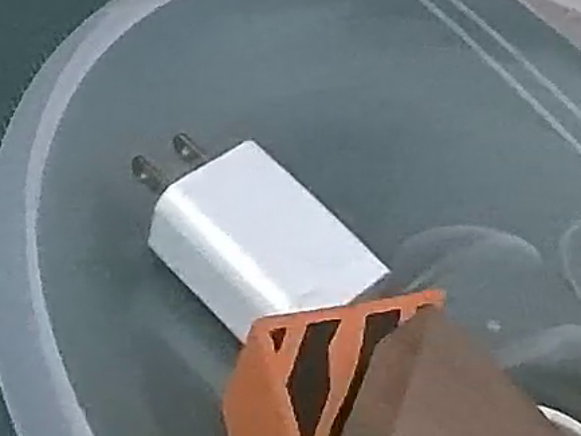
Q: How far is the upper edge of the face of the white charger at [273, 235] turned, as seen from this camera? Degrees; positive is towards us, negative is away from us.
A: -38
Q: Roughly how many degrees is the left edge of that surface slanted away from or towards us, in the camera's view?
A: 17° towards
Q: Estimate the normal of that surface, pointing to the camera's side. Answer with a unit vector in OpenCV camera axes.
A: x=0.24, y=-0.62, z=-0.75
